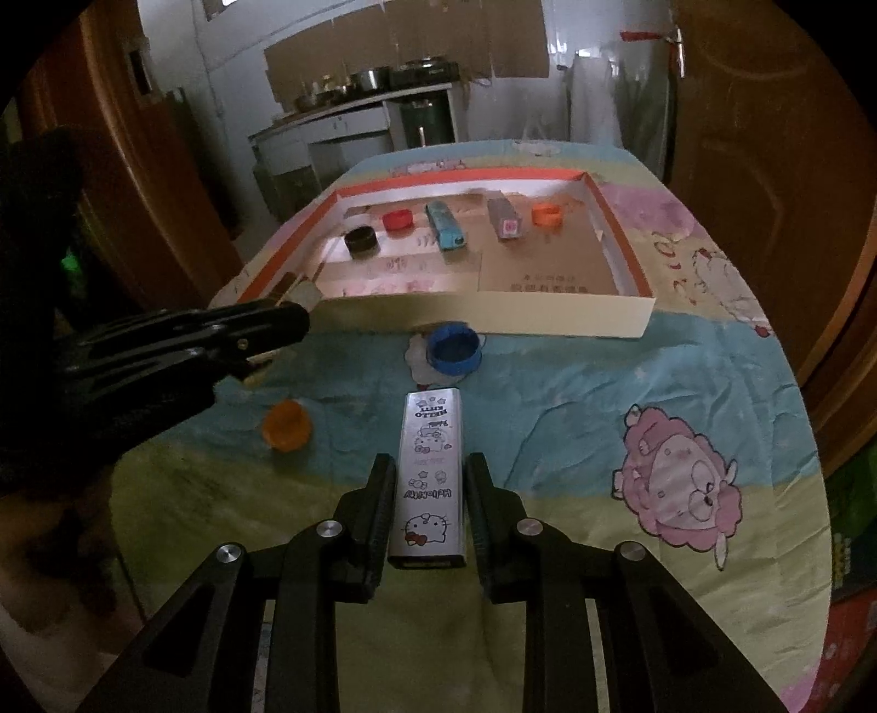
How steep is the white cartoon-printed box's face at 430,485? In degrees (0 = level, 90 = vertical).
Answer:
12°
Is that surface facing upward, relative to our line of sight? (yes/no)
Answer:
Yes
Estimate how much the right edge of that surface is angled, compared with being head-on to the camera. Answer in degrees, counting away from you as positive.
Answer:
-14
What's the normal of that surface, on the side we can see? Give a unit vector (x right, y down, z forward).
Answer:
x=-0.19, y=-0.79, z=-0.58
